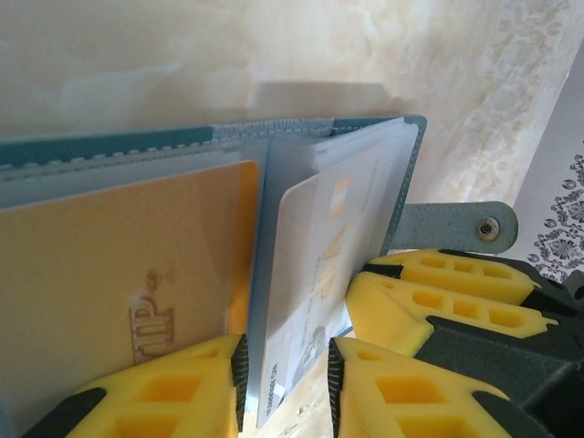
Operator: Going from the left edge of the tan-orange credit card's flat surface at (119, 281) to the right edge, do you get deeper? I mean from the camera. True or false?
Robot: true
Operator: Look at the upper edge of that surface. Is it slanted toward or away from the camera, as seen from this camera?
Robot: toward
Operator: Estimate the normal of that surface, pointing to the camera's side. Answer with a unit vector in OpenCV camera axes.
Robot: x=0.76, y=0.34, z=-0.56
